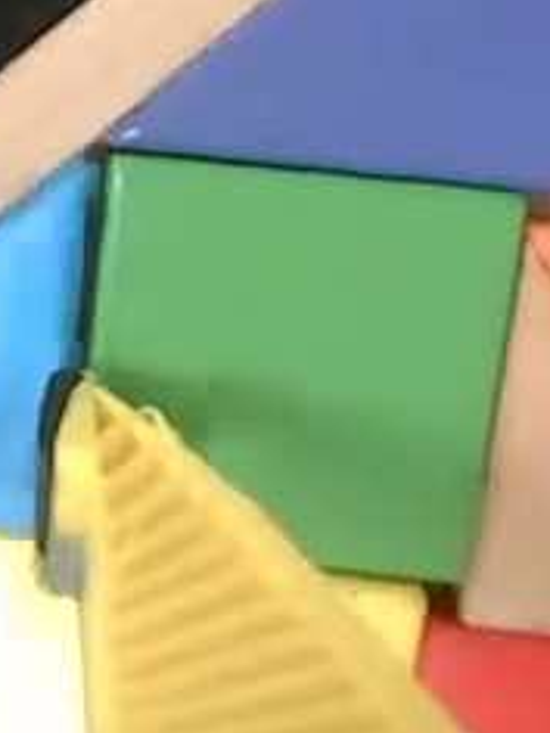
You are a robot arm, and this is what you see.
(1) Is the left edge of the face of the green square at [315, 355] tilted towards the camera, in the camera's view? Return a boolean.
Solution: true
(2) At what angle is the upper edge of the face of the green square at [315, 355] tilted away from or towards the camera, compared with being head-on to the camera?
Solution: 12° towards
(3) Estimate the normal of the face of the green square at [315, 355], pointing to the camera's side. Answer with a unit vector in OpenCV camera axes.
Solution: x=0.12, y=0.22, z=-0.97
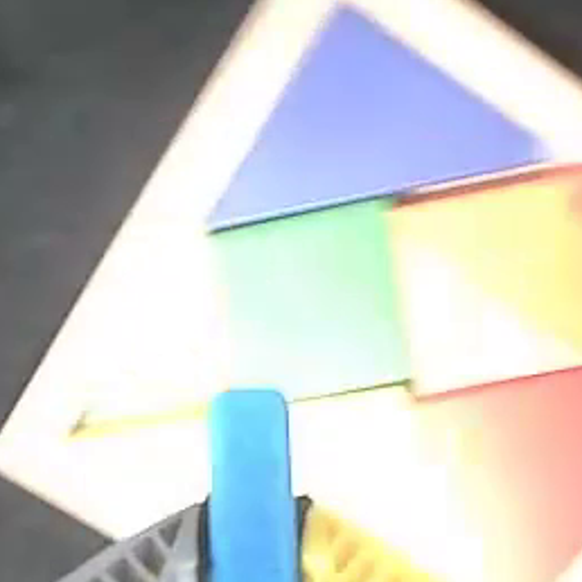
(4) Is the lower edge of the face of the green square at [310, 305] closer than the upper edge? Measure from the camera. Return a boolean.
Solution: false
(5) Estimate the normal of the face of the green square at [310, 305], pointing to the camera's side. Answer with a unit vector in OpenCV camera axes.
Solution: x=-0.08, y=0.25, z=-0.97
